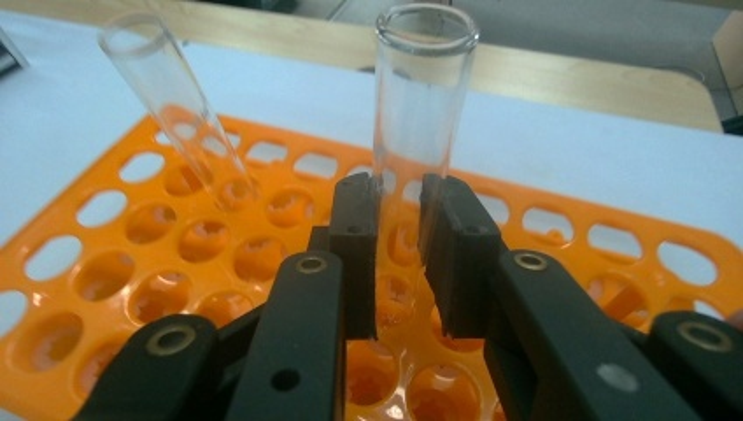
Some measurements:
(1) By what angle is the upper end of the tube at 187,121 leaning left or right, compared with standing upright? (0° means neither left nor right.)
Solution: Left by 5°
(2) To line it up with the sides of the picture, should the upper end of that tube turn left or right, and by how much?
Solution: Turn it right by 33°
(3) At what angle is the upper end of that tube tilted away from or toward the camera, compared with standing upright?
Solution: Toward by 6°
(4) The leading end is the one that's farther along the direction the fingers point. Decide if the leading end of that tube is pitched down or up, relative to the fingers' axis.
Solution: Down
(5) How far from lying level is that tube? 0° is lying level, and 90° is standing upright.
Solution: 82°
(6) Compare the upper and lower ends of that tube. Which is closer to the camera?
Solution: Upper
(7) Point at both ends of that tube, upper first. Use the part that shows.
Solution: 120,16 and 241,206
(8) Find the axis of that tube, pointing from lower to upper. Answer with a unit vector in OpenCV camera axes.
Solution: x=-0.03, y=-0.49, z=-0.87
